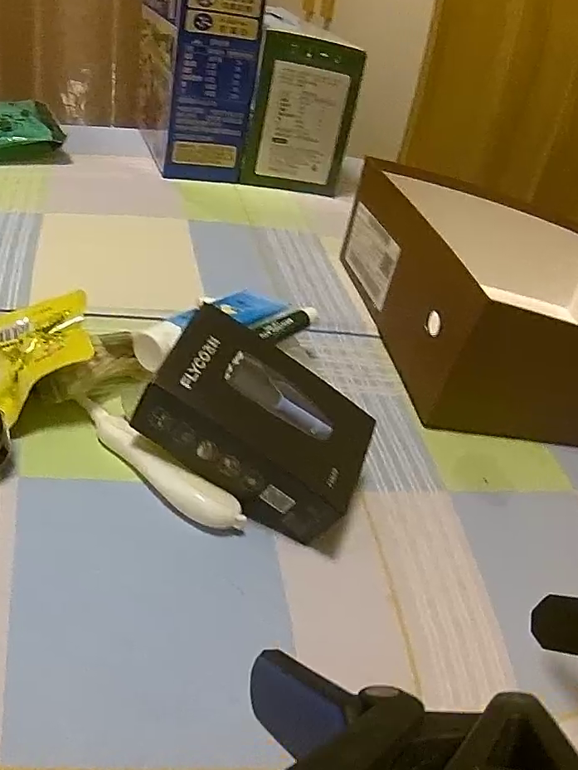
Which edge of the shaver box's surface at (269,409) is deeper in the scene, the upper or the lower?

upper

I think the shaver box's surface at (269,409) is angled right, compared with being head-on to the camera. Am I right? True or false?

true

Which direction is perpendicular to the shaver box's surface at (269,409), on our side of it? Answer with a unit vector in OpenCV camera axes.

[0.48, -0.55, -0.68]

